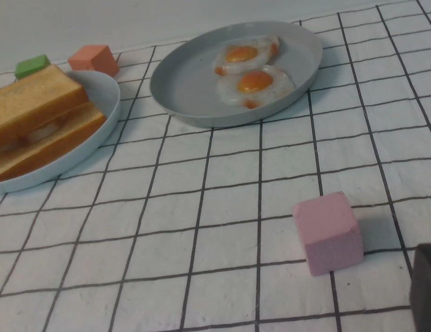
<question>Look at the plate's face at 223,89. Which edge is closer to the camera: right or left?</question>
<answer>the right edge</answer>
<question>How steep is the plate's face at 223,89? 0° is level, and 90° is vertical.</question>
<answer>3 degrees</answer>
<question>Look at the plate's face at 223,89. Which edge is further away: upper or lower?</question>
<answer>the upper edge</answer>
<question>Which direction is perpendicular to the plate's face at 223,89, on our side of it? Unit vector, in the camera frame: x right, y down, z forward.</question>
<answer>[-0.33, -0.68, -0.65]</answer>
